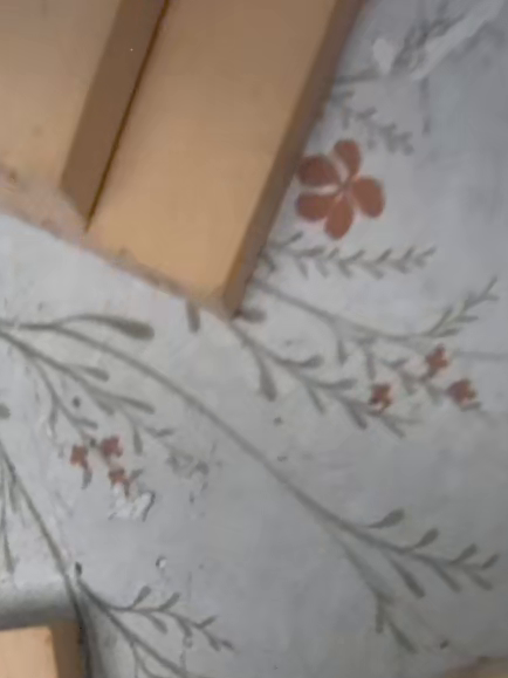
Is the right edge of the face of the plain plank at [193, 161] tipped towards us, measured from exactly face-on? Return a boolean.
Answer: true
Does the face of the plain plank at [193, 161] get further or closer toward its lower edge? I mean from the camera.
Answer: closer
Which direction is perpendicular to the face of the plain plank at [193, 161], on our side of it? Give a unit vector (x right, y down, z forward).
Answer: x=-0.10, y=-0.21, z=-0.97
